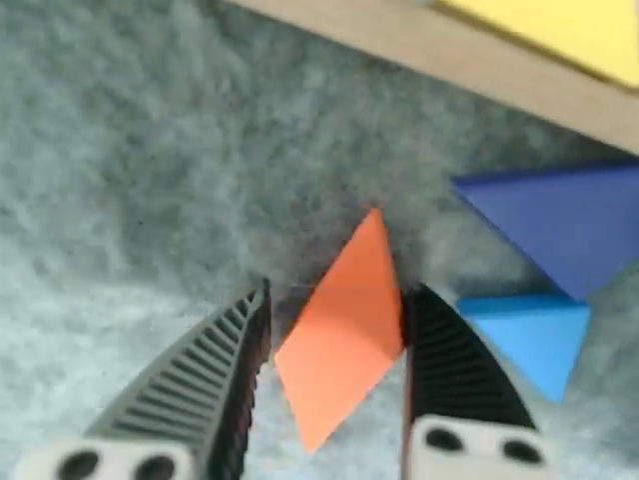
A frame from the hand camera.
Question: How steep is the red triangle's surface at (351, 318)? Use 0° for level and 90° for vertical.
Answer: 30°

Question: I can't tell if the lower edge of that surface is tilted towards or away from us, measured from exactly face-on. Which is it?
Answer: away

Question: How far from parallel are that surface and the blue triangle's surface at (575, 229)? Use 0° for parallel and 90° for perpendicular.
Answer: 29°

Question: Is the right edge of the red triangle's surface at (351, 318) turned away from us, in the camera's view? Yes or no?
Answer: no

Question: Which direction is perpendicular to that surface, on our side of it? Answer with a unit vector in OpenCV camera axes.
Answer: x=-0.41, y=0.24, z=-0.88

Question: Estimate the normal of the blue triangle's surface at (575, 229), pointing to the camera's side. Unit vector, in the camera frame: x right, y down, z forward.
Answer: x=0.05, y=0.44, z=-0.90

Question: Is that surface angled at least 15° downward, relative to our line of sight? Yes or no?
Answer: yes

